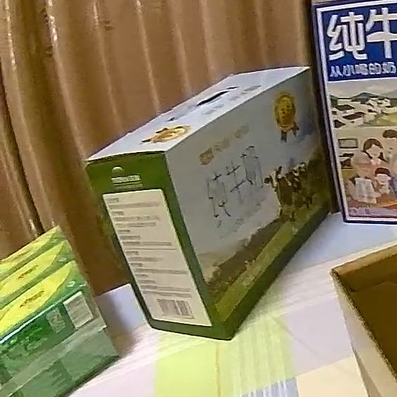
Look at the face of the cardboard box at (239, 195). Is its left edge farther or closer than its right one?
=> closer
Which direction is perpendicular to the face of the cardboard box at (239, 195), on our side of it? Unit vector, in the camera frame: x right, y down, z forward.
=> x=0.74, y=-0.01, z=-0.67
